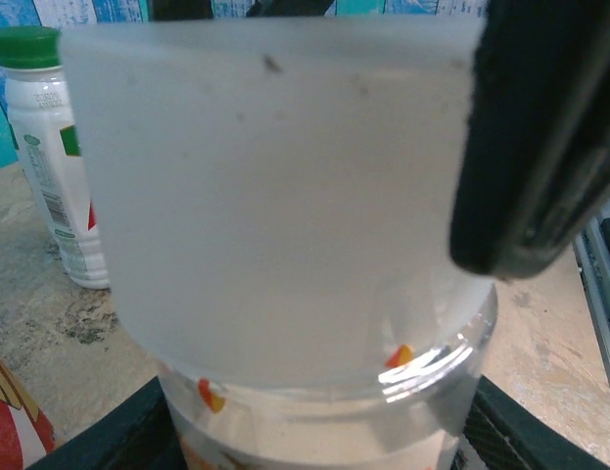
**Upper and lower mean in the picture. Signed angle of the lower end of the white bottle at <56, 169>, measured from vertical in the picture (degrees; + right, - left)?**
15

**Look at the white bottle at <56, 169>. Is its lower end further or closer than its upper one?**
further

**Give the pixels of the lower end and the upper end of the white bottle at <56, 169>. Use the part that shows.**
<89, 291> and <15, 24>

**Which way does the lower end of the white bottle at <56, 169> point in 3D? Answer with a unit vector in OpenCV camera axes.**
(-0.09, 0.85, 0.53)

